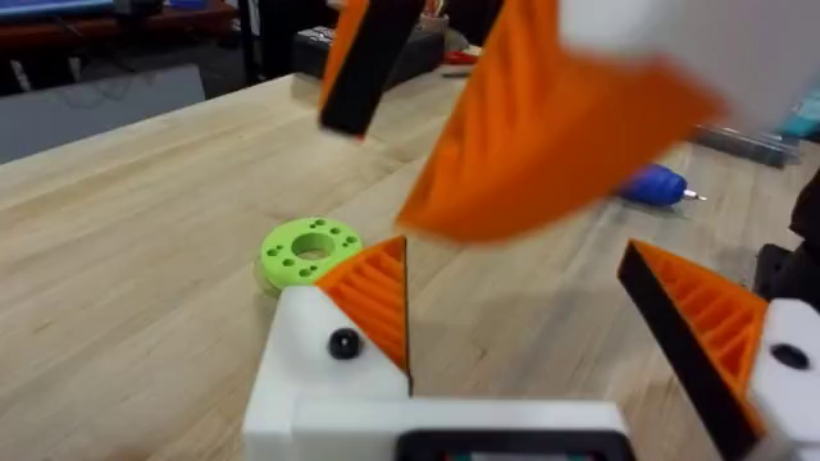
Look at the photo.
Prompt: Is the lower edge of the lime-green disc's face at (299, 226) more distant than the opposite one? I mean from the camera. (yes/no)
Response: No.

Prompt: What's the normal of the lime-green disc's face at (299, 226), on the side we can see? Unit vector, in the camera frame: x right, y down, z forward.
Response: x=0.08, y=-0.79, z=-0.61

